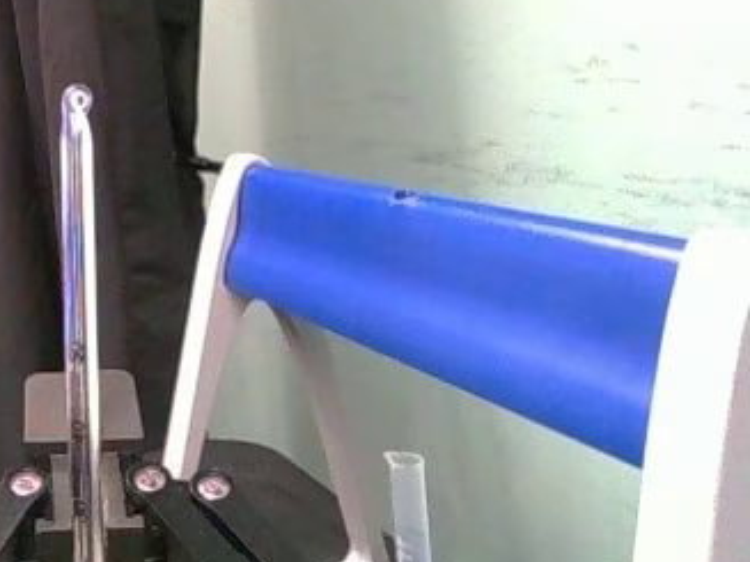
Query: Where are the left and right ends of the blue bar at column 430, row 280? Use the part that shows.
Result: column 233, row 215 and column 671, row 358
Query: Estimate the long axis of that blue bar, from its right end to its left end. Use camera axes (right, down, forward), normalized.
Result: x=-0.59, y=-0.20, z=0.78
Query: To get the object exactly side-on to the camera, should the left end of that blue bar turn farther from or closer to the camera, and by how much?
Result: turn it 51 degrees closer to the camera
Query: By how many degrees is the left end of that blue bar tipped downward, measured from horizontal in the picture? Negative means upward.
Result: -18
